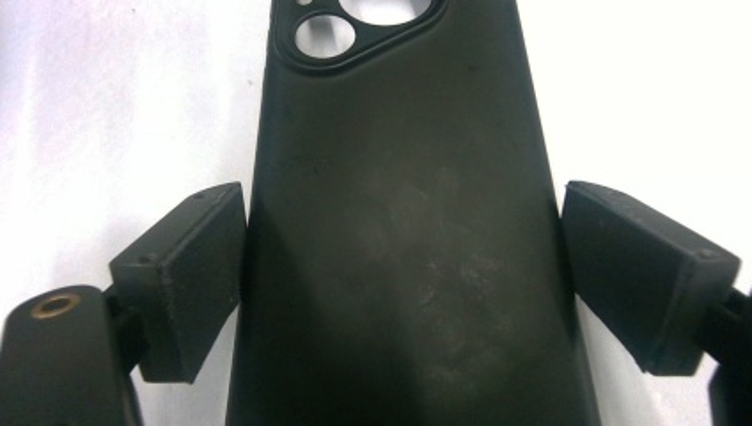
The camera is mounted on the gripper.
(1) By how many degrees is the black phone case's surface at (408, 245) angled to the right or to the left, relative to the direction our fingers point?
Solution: left by 2 degrees
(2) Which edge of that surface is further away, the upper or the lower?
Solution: upper
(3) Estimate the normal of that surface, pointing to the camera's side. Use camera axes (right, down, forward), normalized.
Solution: (-0.02, -0.30, -0.95)
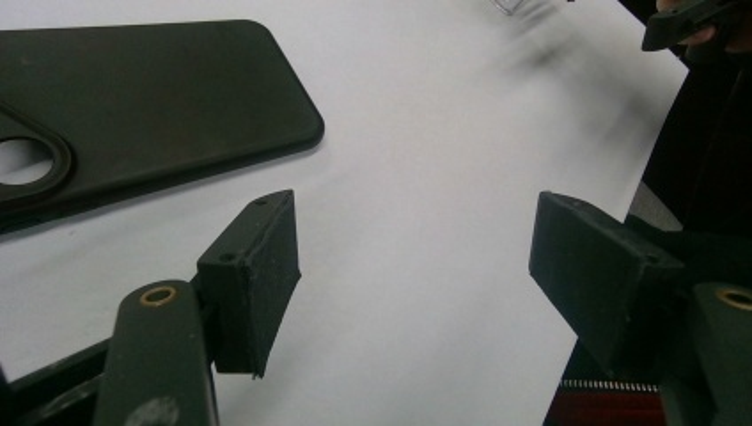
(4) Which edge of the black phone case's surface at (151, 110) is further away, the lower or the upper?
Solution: upper
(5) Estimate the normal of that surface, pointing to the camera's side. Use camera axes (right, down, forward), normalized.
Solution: (0.41, -0.42, -0.81)
